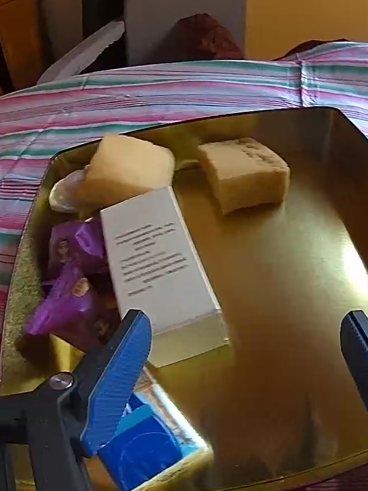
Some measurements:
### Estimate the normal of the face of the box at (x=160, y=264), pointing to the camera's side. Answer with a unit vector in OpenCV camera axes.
(-0.19, -0.55, -0.81)

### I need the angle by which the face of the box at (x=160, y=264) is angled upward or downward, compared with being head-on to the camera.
32 degrees upward

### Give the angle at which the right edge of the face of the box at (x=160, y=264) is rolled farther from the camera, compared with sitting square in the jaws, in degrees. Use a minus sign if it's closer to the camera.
-3

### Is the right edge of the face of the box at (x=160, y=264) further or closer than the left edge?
closer

